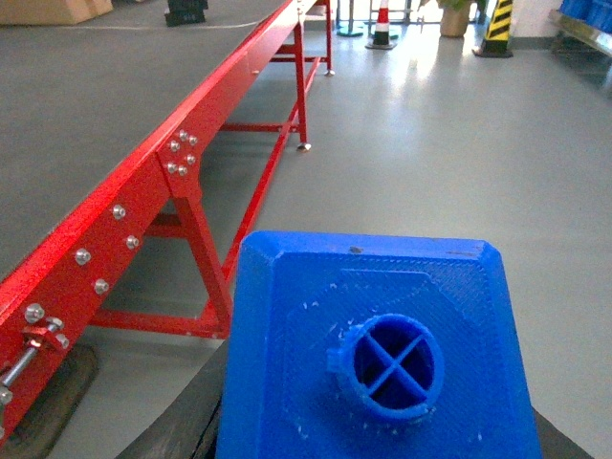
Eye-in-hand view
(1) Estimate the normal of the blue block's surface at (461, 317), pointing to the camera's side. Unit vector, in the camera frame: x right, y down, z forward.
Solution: (0.03, -0.23, -0.97)
